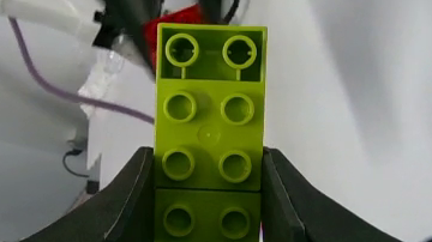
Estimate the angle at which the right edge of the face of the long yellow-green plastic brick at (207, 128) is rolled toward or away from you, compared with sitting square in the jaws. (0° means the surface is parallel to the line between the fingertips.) 3° toward
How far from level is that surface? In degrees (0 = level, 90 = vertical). 61°
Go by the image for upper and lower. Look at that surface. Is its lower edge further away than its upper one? yes
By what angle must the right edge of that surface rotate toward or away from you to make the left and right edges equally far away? turn it 4° away from me
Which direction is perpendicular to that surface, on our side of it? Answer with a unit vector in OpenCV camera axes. (-0.04, 0.13, -0.99)
